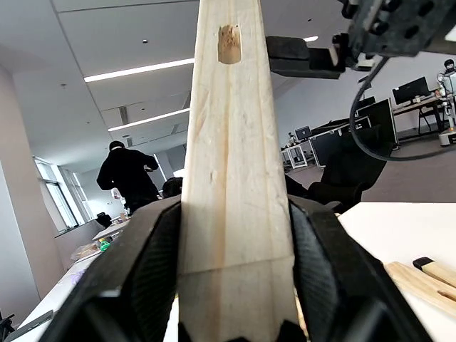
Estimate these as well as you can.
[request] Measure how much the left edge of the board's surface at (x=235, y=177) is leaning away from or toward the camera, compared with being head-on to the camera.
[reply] Away by 3°.
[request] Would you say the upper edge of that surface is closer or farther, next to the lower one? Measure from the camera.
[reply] Farther.
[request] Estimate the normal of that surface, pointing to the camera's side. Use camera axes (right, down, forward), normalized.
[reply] (-0.09, -0.45, -0.89)
